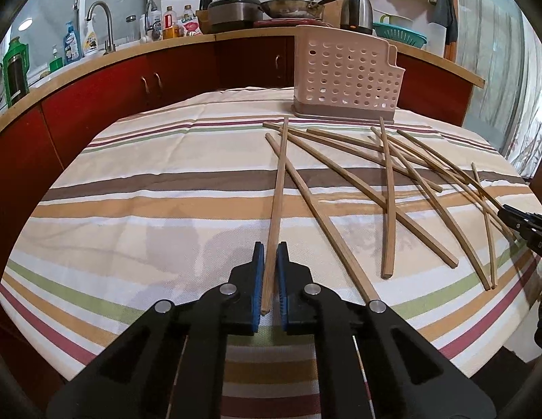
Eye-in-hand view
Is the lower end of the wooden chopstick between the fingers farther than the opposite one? No.
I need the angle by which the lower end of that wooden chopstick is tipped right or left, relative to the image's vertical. 6 deg left.
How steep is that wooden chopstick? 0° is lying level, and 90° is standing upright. 1 deg.
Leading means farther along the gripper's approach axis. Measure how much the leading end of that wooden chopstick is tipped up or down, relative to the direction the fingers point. 27 deg up.
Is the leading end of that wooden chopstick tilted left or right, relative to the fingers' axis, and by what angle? 7 deg right.
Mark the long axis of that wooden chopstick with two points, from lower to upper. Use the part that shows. column 264, row 315 and column 284, row 135
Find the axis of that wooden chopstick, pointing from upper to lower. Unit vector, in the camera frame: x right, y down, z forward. x=-0.10, y=0.71, z=-0.70
